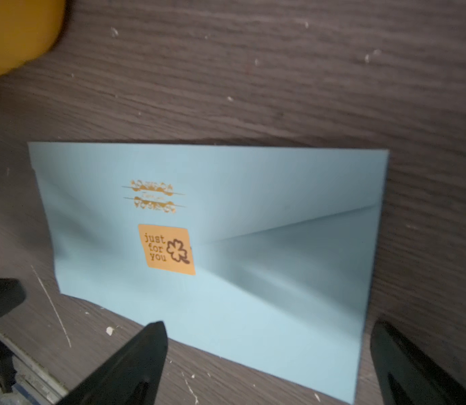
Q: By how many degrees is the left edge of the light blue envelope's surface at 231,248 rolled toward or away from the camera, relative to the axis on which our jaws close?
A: away by 21 degrees
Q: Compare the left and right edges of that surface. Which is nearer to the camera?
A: right
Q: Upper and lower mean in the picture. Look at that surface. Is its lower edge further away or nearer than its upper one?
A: further away
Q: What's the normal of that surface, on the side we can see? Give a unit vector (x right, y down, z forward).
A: (-0.52, 0.25, -0.81)
